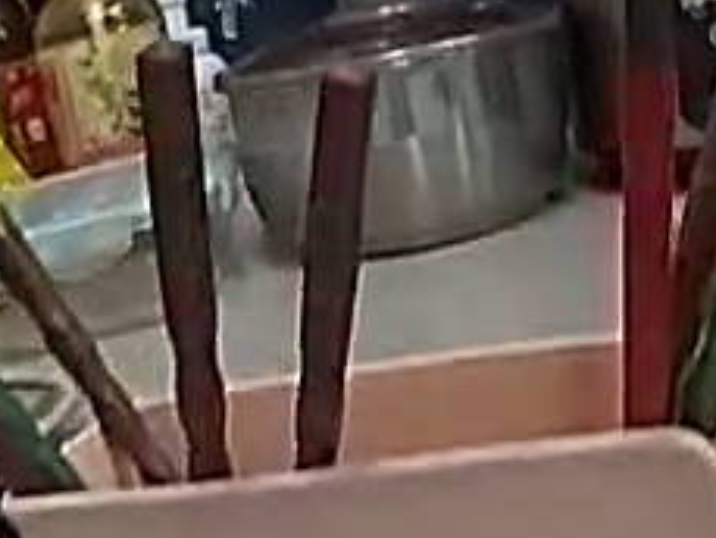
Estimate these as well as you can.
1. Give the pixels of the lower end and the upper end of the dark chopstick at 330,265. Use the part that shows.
314,468 and 349,63
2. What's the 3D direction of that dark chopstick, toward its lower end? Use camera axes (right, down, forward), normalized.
x=-0.07, y=0.82, z=0.58
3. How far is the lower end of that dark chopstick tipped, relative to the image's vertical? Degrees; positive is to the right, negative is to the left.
-5
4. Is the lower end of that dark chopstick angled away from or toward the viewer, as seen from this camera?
Away
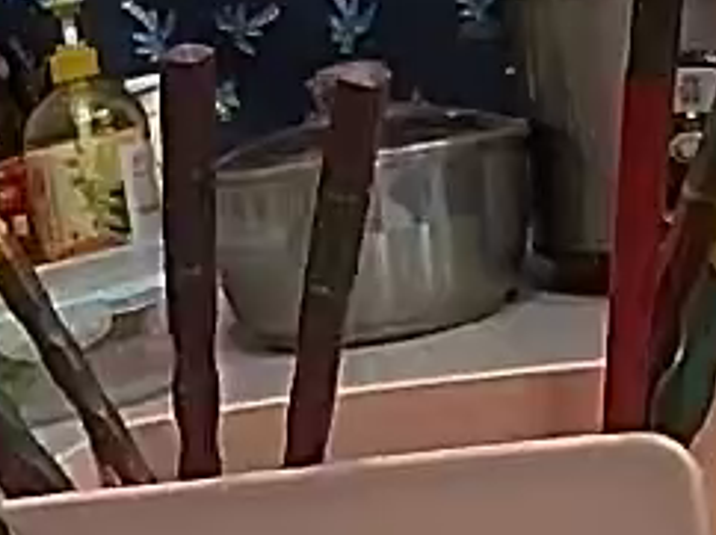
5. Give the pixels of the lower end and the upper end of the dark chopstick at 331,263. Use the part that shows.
303,466 and 364,62
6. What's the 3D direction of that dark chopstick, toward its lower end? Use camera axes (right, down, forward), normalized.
x=-0.11, y=0.83, z=0.55
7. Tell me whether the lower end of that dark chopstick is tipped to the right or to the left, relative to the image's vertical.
Left
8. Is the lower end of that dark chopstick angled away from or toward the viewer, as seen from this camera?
Away
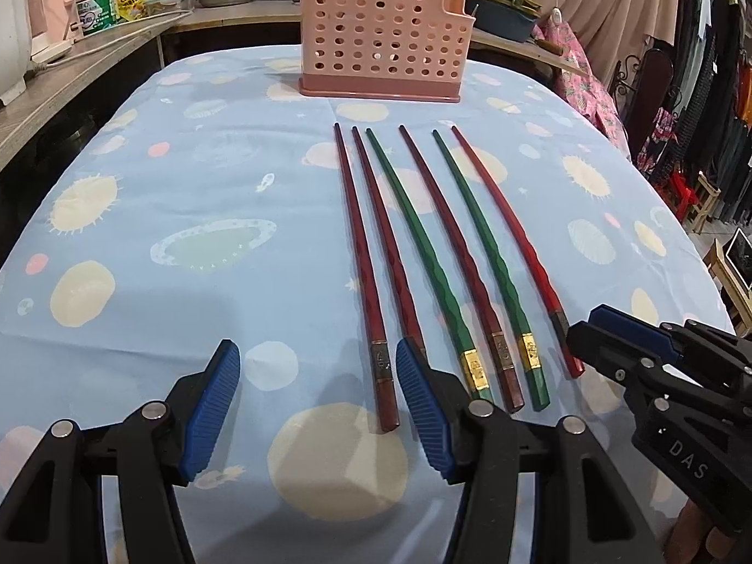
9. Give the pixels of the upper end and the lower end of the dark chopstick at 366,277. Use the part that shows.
335,123 and 390,431
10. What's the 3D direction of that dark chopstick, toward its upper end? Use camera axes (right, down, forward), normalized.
x=-0.16, y=-0.81, z=0.56
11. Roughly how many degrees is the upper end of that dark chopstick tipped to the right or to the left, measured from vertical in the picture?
10° left
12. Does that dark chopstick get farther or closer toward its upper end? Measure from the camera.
Farther
